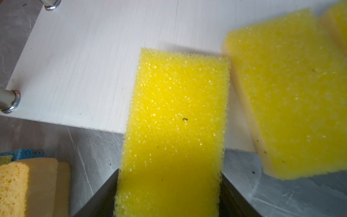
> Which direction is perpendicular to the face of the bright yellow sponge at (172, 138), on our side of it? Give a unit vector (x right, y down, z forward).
[-0.02, -0.13, -0.99]
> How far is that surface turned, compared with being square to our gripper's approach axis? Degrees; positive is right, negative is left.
-5
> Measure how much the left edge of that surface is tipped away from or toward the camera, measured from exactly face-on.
Away by 2 degrees
